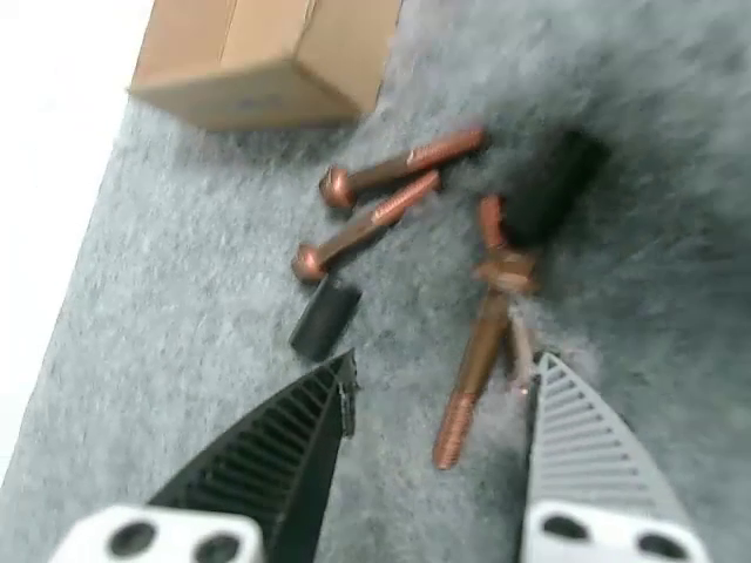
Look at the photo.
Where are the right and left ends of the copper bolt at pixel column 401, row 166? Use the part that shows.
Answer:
column 484, row 133 and column 322, row 197
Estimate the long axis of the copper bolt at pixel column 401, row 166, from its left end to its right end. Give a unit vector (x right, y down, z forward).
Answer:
[0.80, -0.20, -0.57]
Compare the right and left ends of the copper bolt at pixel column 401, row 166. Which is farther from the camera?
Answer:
the left end
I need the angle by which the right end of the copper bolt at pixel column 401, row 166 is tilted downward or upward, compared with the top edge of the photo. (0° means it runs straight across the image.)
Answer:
22 degrees upward
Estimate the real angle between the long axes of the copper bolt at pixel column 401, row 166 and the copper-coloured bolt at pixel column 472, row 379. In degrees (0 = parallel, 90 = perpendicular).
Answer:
58 degrees
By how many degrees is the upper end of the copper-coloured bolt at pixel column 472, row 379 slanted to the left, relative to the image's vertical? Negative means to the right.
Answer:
-19
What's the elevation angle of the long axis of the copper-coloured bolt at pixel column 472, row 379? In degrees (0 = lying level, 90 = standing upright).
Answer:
9 degrees
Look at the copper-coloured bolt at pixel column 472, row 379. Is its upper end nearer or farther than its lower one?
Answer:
nearer
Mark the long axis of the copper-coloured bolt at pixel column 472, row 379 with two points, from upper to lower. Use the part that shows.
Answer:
column 502, row 292 and column 440, row 469
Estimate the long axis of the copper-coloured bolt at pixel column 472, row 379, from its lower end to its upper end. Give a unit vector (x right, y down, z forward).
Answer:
[0.28, -0.94, -0.20]
